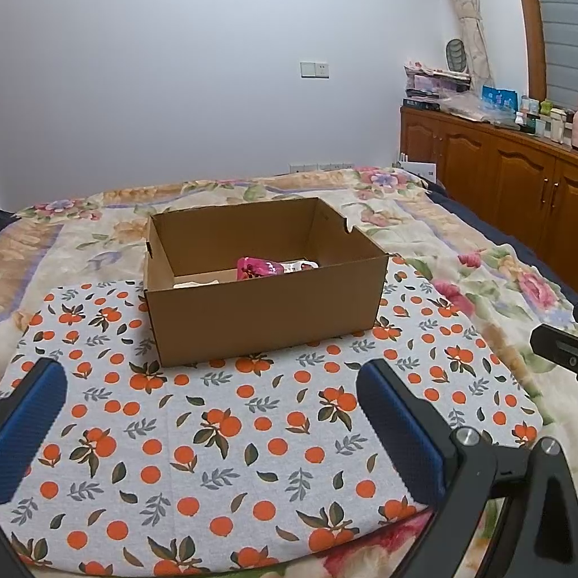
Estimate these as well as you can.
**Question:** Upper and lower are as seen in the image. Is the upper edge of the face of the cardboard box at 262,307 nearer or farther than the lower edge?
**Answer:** nearer

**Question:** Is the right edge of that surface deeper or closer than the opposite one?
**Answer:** deeper

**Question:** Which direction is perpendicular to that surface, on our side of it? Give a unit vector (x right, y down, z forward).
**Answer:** x=0.33, y=0.57, z=-0.75

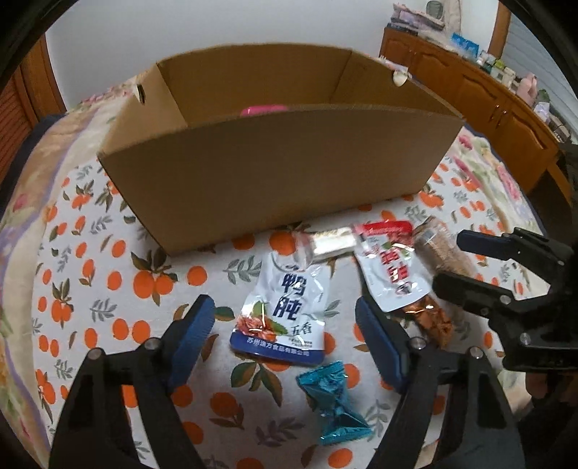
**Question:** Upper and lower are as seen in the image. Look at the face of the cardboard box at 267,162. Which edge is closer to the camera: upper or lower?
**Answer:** the upper edge

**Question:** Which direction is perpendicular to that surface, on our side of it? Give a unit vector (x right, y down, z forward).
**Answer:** x=0.34, y=0.84, z=-0.43

